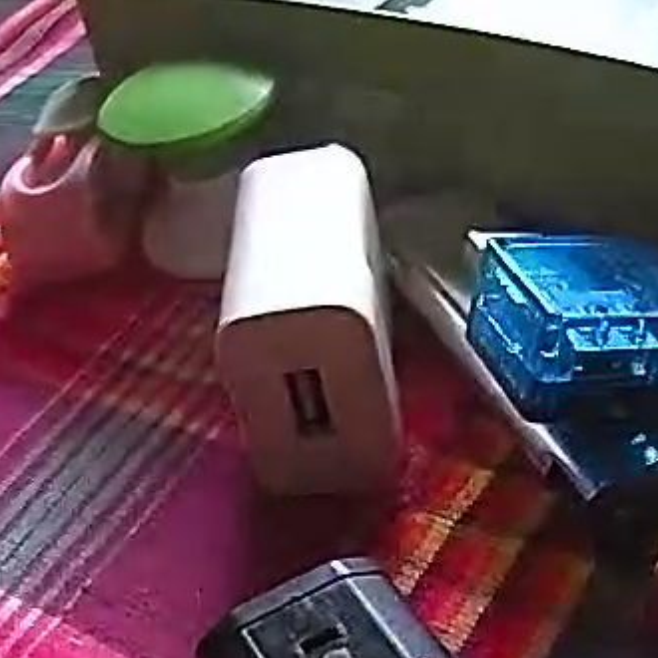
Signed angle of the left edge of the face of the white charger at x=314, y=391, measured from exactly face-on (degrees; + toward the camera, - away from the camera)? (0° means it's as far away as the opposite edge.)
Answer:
-3
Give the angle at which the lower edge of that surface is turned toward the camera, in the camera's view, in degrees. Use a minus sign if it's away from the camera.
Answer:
-42
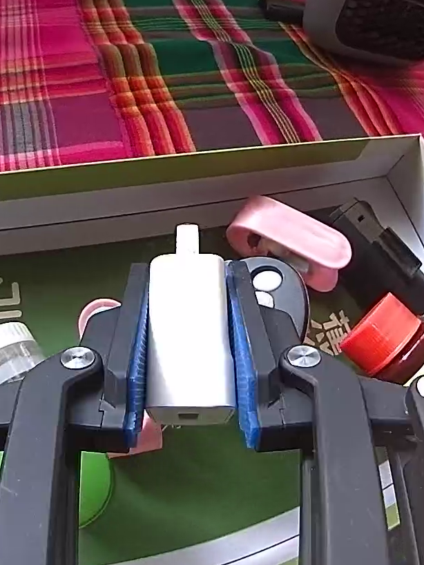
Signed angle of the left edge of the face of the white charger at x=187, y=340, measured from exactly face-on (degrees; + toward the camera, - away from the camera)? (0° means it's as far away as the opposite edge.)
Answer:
-3
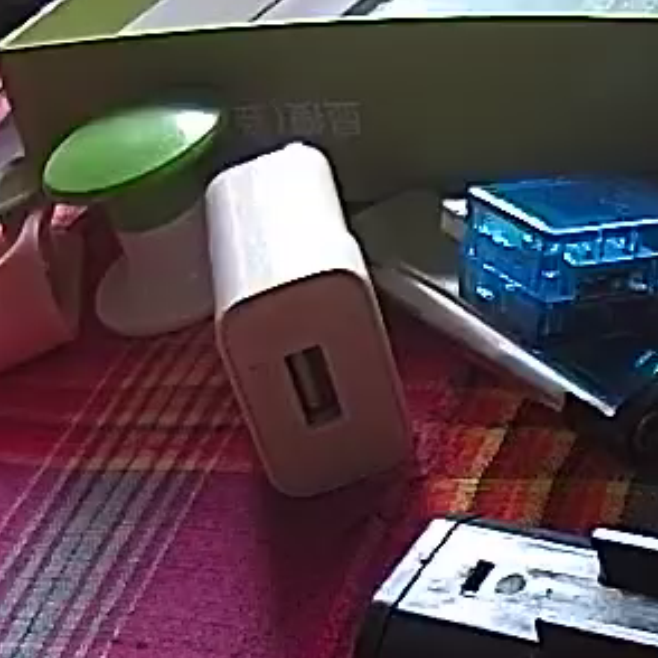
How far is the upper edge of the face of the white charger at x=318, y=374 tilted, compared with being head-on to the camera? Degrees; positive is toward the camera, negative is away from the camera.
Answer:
33
